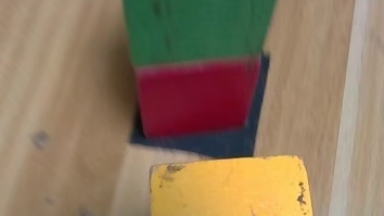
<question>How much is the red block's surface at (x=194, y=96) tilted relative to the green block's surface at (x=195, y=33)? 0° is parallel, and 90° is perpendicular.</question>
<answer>2°</answer>
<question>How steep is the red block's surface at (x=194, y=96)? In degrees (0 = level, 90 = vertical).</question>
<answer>86°</answer>
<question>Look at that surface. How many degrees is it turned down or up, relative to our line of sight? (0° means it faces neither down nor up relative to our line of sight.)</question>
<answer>down by 51°</answer>
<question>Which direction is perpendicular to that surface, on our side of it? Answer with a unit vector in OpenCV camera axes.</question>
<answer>x=0.10, y=0.79, z=-0.61</answer>
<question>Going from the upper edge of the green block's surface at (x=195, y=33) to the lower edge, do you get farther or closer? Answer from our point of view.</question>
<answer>farther</answer>
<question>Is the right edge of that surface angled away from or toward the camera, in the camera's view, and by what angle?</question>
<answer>away from the camera by 6°</answer>
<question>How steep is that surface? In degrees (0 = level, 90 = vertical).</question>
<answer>86°</answer>
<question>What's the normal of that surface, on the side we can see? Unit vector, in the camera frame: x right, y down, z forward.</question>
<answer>x=0.08, y=0.78, z=-0.62</answer>
